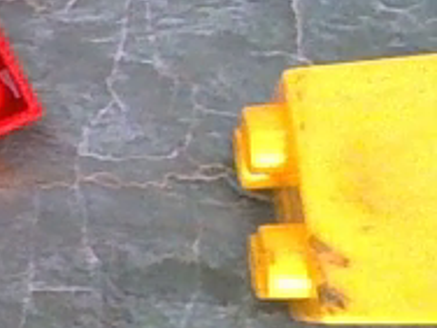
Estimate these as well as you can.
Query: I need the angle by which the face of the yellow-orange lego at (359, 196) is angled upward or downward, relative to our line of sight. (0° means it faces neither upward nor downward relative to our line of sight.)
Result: 7° up
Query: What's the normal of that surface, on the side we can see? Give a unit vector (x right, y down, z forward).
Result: x=0.04, y=-0.14, z=-0.99
